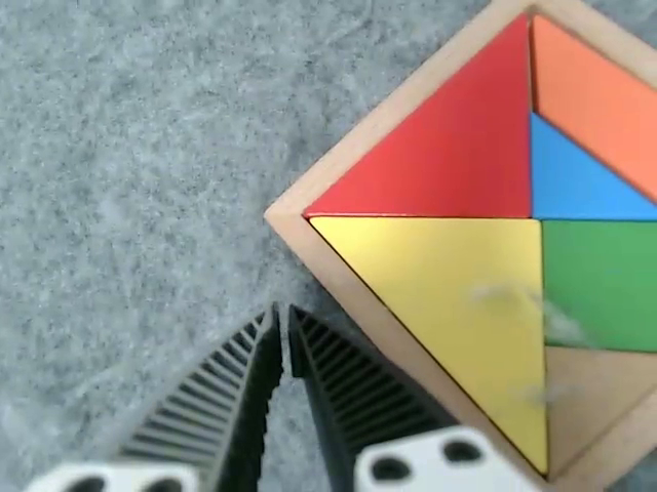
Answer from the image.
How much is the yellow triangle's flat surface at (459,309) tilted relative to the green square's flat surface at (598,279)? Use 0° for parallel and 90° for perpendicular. 1 degree
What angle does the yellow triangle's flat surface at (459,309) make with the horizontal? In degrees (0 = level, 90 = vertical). 0 degrees
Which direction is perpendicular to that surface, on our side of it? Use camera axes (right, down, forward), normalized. x=-0.23, y=-0.17, z=-0.96
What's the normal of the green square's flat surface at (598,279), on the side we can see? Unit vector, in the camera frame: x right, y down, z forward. x=-0.21, y=-0.19, z=-0.96
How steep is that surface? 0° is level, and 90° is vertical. 1 degree
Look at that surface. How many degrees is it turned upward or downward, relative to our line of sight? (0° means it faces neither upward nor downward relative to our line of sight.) 7 degrees upward
